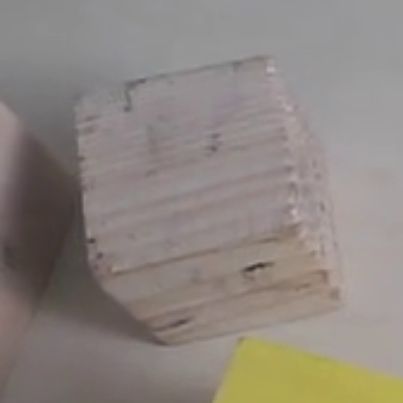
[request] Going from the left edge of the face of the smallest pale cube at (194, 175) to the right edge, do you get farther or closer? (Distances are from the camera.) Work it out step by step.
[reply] Normal (right, down, forward): x=-0.31, y=-0.43, z=-0.85
Result: Closer.
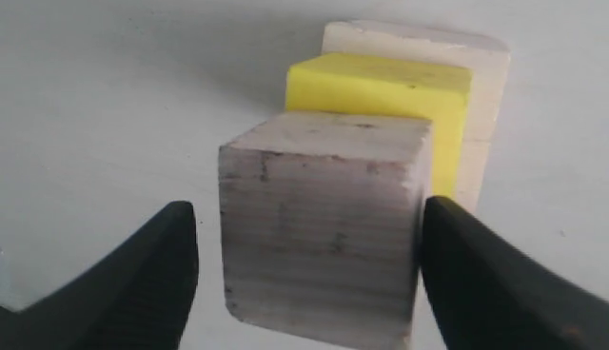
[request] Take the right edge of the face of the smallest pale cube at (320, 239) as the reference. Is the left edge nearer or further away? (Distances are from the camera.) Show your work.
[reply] Normal (right, down, forward): x=-0.34, y=0.33, z=-0.88
Result: Further away.
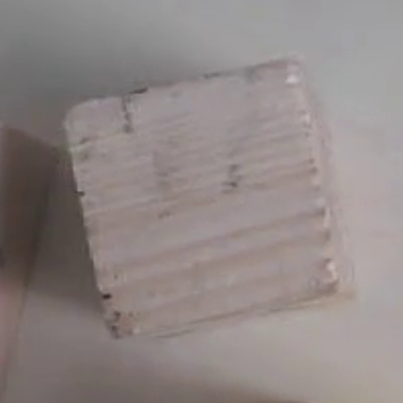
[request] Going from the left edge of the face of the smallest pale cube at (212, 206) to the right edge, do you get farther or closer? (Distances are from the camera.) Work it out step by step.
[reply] Normal (right, down, forward): x=-0.23, y=-0.12, z=-0.97
Result: Closer.
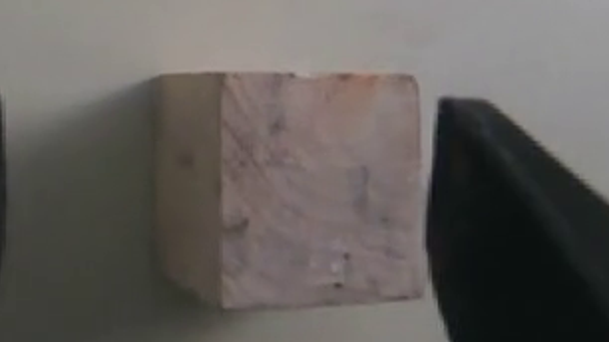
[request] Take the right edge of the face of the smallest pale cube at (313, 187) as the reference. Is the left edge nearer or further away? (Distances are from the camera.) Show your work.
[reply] Normal (right, down, forward): x=0.42, y=0.04, z=-0.91
Result: Nearer.
